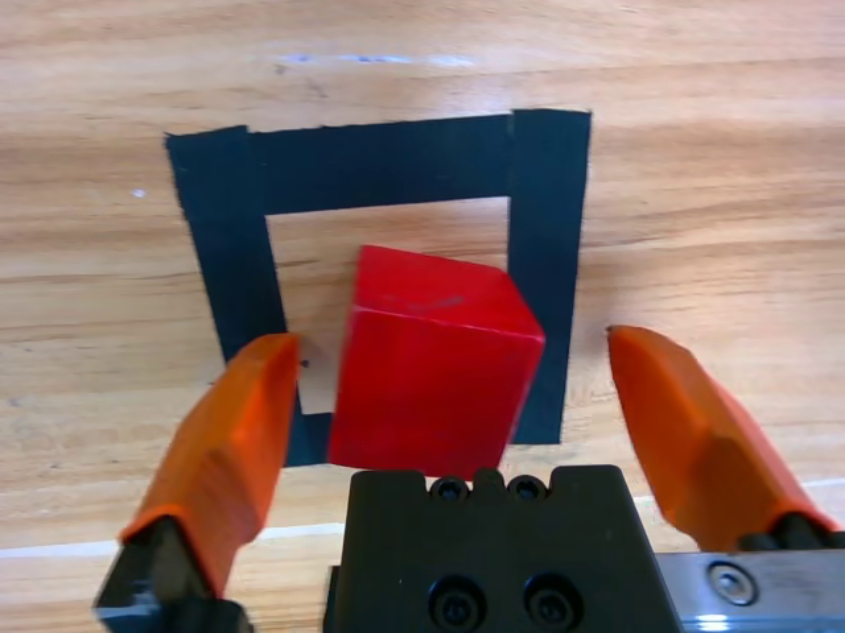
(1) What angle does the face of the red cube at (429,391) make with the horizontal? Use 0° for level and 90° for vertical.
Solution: 3°
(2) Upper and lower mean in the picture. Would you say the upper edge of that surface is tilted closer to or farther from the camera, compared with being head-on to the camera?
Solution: closer to the camera
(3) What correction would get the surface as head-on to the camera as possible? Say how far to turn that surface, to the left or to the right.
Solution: turn it 1° to the left
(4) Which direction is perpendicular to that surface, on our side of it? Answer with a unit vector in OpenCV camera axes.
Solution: (0.01, 0.44, -0.90)
